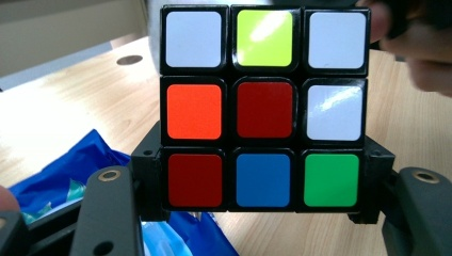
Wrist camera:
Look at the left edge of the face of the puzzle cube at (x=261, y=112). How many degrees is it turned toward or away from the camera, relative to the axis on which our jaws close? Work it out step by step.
Normal (right, down, forward): (-0.04, 0.12, -0.99)
Line between the fingertips: (1.00, 0.00, 0.00)
Result: 3 deg away from the camera.
